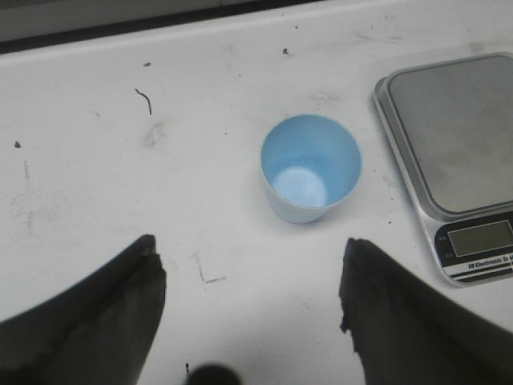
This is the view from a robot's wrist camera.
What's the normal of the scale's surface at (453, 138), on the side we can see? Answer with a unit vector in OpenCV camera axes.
x=0.00, y=-0.30, z=-0.95
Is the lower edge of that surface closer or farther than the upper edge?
Closer.
